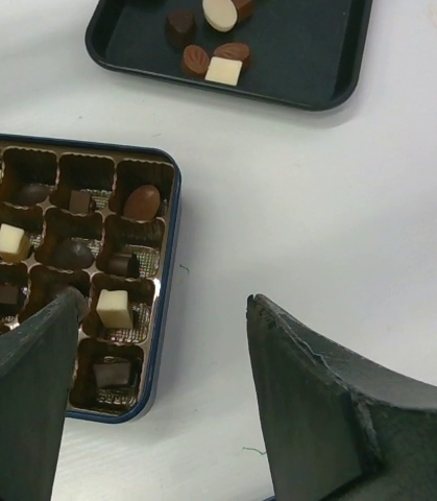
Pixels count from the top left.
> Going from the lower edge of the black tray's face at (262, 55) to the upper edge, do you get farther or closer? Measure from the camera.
farther
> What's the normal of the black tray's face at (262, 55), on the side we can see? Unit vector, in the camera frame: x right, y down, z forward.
x=0.06, y=-0.36, z=-0.93
